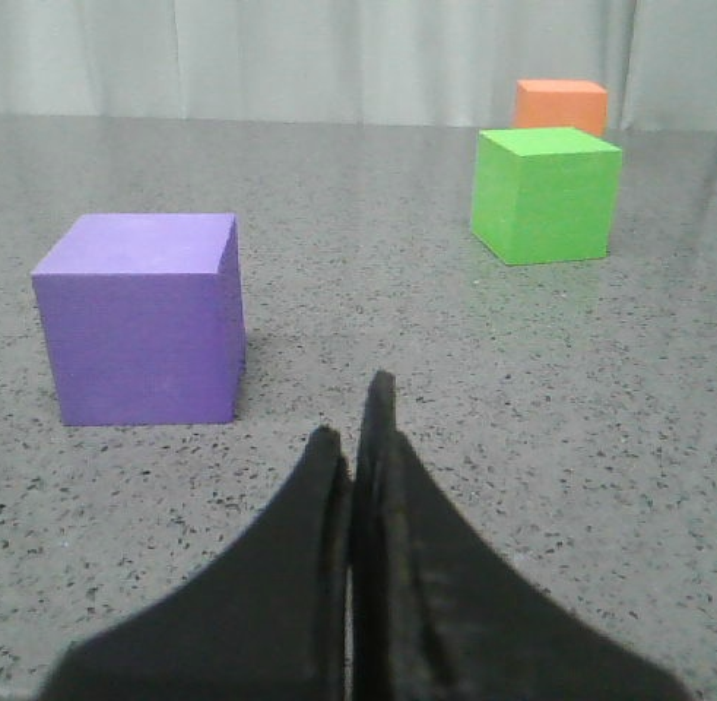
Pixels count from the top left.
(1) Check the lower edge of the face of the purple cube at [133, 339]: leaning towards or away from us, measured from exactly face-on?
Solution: Away from us
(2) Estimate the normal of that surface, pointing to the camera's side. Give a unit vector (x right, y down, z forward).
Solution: [0.04, 0.46, -0.88]
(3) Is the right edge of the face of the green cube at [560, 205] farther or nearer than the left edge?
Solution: Farther
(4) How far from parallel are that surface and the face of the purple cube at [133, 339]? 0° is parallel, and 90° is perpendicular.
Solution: 9°
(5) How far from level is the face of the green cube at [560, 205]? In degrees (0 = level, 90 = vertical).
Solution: 89°
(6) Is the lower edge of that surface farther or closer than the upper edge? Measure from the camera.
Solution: Farther
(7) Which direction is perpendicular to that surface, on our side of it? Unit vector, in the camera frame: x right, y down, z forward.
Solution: [0.20, 0.46, -0.86]
